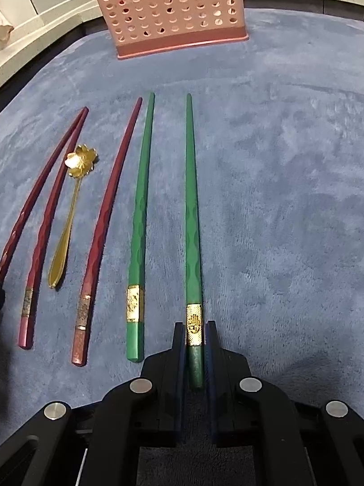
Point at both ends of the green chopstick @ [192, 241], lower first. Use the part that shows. [196, 390] and [188, 94]
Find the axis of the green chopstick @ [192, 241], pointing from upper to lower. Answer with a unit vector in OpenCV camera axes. [0.00, 0.84, -0.54]
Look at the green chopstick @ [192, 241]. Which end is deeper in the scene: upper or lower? upper
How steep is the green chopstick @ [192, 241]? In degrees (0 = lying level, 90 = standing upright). 3 degrees
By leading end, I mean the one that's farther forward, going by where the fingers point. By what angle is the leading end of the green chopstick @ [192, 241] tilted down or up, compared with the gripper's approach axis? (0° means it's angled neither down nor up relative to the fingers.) 47 degrees up
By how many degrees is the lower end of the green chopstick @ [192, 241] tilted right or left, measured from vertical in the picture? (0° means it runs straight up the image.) 2 degrees right
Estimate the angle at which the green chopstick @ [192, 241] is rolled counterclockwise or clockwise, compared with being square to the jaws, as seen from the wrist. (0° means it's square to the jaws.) 2 degrees counterclockwise
